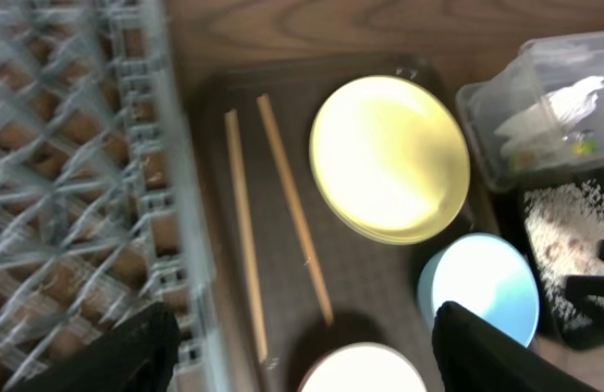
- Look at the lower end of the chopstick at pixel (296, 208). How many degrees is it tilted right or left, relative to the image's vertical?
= 17° right.
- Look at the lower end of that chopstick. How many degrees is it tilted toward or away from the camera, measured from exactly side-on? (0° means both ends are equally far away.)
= 6° toward.
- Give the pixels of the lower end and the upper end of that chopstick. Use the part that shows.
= (331, 324) and (261, 95)
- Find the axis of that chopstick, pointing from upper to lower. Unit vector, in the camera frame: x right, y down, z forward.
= (0.30, 0.95, -0.13)
